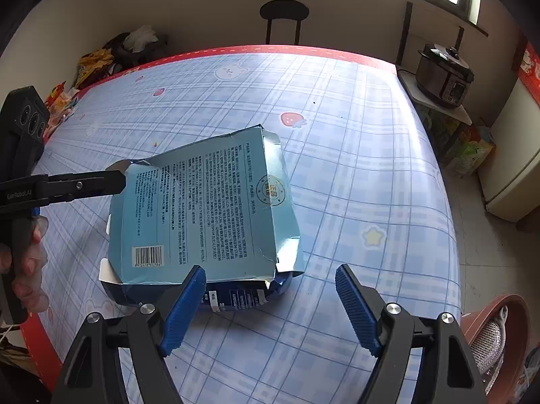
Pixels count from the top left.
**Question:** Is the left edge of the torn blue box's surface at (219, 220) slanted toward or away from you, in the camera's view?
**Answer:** Away.

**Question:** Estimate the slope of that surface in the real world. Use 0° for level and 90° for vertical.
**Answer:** 8°.

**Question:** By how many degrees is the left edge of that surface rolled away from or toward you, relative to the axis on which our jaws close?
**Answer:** 11° away.

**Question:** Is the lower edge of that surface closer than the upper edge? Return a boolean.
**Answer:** True

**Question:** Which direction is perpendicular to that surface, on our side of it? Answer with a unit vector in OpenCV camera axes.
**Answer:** x=-0.18, y=-0.33, z=-0.93

